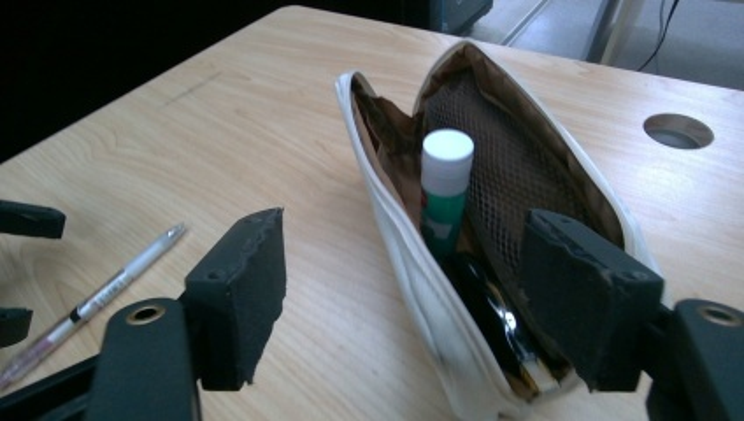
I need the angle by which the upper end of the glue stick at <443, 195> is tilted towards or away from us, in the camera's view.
Towards us by 40°
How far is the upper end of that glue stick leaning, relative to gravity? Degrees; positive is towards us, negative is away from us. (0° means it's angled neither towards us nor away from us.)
-8
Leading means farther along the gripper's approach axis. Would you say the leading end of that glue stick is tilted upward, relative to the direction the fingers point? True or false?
False
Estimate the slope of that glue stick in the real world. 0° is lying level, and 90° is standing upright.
82°
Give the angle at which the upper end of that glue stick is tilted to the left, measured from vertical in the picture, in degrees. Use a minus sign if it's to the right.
-6
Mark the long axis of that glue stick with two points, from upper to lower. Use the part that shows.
<450, 130> and <437, 258>
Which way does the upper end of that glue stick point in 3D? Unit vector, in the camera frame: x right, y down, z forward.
[-0.05, -0.75, -0.66]
